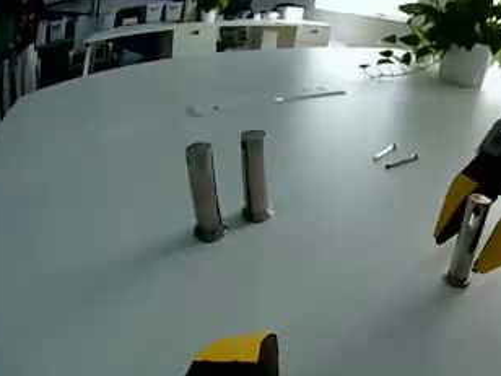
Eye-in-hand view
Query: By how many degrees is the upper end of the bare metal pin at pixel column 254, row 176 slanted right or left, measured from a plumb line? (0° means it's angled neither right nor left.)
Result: 2 deg left
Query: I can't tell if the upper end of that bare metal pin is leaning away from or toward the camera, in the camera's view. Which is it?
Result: toward the camera
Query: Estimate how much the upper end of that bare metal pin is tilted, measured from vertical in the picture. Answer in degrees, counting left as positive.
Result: 4
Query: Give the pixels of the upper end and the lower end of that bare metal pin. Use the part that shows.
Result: column 252, row 130 and column 258, row 222
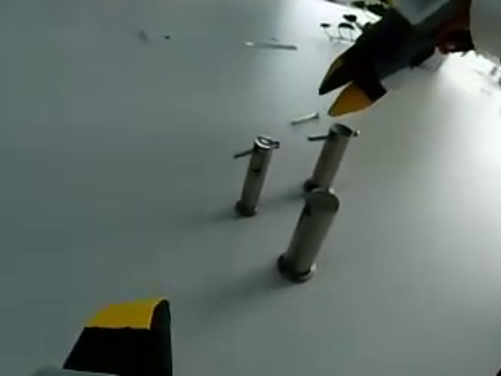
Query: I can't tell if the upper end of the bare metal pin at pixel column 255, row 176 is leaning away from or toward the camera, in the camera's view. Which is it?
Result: toward the camera
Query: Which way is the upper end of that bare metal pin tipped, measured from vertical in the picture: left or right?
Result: right
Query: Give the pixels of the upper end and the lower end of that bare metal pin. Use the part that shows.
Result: column 266, row 137 and column 245, row 216
